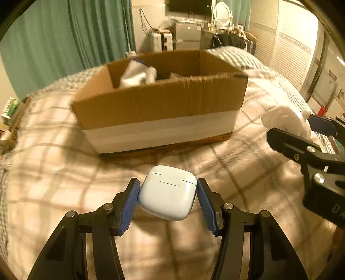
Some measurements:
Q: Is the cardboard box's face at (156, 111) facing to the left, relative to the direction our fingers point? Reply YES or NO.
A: NO
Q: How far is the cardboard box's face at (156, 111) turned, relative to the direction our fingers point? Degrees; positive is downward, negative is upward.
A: 32
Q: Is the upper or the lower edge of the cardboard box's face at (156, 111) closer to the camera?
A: The upper edge.
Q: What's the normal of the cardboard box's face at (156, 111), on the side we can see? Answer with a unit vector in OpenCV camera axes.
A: x=0.16, y=0.69, z=-0.70
